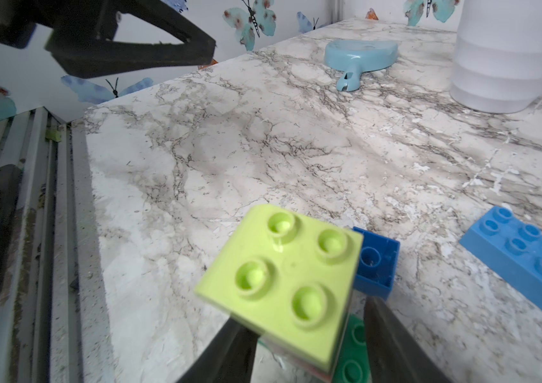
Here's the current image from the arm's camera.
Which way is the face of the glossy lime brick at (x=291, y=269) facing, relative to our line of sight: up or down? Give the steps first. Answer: Normal (right, down, forward): x=-0.20, y=-0.59, z=-0.78
Result: Up
